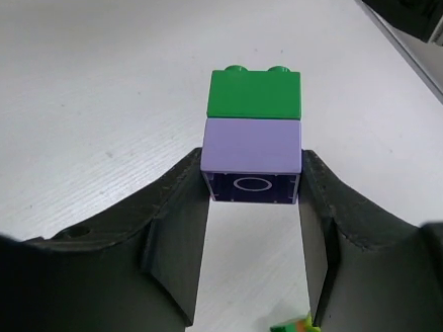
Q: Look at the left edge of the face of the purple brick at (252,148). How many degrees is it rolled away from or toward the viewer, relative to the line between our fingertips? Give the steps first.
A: Normal (right, down, forward): [-0.12, -0.38, -0.92]
Line between the fingertips: [0.99, 0.00, -0.12]
Result: away from the viewer by 1°
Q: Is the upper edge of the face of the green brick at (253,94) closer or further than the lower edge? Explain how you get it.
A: Normal (right, down, forward): [-0.10, -0.41, -0.91]
Result: further
